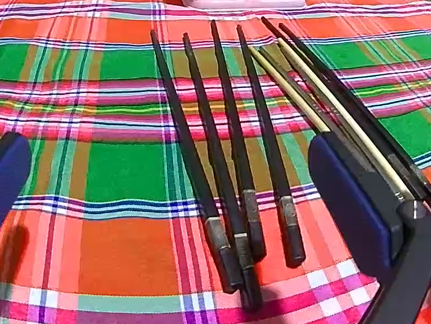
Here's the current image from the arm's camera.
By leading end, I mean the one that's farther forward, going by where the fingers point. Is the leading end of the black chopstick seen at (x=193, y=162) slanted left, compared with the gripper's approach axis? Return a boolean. True
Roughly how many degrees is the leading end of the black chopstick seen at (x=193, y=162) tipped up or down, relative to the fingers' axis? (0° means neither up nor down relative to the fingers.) 12 degrees up.
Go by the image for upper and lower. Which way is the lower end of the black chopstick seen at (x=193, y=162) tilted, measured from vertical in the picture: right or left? Right.
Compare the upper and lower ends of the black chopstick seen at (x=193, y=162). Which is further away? Upper.
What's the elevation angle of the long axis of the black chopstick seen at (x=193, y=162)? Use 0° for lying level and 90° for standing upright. 2 degrees.
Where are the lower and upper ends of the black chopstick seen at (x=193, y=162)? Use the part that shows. (x=235, y=292) and (x=151, y=30)
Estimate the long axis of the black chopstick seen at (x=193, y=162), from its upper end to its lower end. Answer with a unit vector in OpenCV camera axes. x=0.28, y=0.73, z=-0.62
